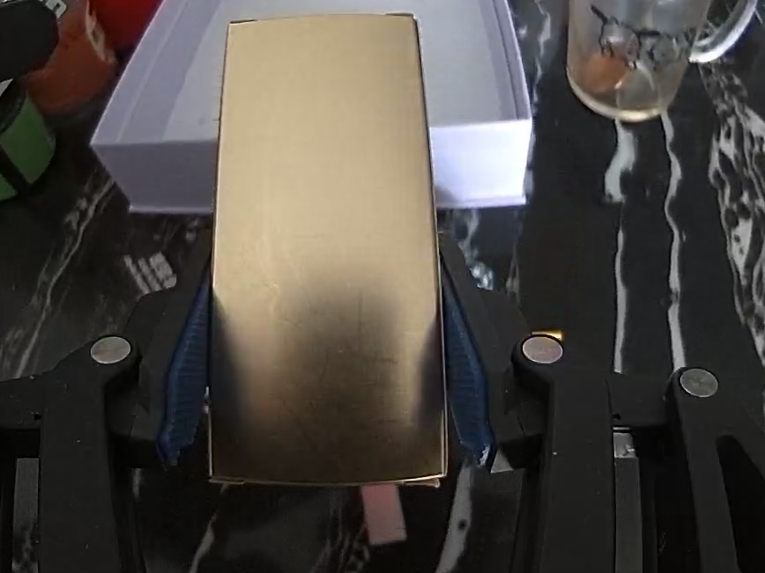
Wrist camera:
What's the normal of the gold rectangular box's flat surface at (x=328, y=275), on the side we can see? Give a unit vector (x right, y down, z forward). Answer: (0.05, -0.06, -1.00)
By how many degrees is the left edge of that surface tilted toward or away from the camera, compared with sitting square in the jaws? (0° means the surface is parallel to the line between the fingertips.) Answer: away by 3°
